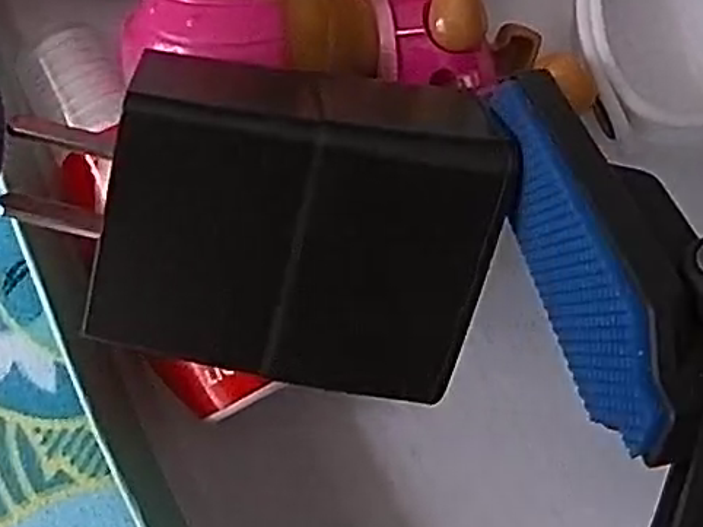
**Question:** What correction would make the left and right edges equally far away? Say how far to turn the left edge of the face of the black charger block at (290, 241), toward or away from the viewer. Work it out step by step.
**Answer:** Normal (right, down, forward): (0.10, 0.28, -0.95)
Result: turn it 2 deg away from the viewer

